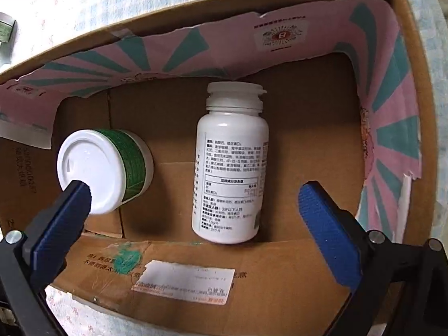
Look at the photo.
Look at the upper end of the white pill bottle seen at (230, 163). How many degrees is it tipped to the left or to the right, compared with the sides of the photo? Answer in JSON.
{"direction": "right", "degrees": 3}
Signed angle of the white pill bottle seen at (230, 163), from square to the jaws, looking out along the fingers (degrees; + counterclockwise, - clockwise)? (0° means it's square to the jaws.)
-3
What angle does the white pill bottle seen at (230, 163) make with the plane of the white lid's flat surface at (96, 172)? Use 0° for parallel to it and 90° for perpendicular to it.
2°
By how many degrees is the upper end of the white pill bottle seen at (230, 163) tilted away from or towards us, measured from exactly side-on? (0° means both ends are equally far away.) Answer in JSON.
{"direction": "towards", "degrees": 8}
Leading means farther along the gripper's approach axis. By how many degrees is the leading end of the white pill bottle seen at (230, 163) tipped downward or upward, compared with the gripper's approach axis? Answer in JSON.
{"direction": "up", "degrees": 71}
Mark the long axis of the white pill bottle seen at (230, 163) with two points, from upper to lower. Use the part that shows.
(233, 81) and (225, 244)
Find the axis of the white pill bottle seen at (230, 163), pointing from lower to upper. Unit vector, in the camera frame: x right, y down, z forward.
[0.05, -0.99, -0.14]
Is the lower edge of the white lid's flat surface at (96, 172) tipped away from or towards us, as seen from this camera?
away
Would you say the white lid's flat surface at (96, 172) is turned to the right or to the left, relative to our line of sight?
left
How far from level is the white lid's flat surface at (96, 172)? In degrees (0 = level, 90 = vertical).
2°
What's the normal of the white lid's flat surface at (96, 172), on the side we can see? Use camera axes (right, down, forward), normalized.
[-0.18, 0.16, -0.97]
